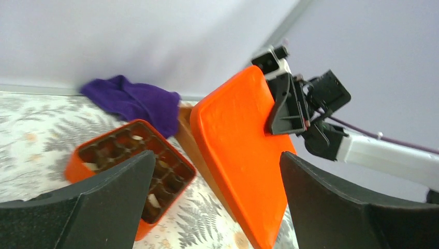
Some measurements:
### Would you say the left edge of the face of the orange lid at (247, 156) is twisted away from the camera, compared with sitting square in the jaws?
no

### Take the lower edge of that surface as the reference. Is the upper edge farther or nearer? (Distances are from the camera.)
farther

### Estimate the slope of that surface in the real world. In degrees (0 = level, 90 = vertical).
28 deg

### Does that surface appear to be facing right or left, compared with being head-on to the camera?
right

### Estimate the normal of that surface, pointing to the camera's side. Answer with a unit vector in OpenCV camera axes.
x=0.76, y=-0.24, z=-0.60

